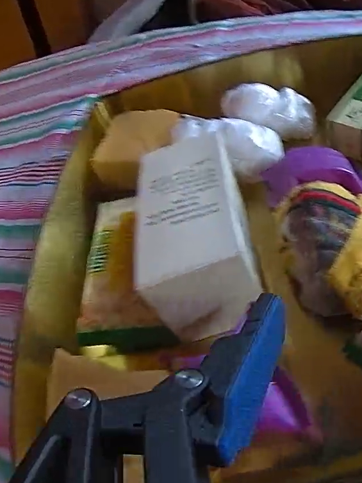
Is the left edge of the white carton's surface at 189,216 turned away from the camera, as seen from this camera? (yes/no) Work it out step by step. Normal (right, down, forward): [-0.36, -0.63, -0.69]
Result: yes
